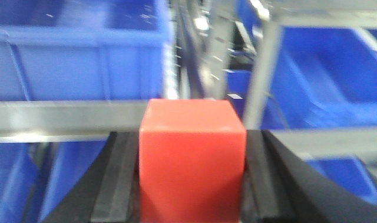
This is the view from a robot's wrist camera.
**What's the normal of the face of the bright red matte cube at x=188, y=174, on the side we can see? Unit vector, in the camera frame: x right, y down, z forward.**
[0.05, 0.42, -0.91]

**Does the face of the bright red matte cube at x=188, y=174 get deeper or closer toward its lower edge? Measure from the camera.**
deeper

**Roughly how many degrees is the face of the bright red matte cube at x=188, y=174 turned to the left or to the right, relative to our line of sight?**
4° right

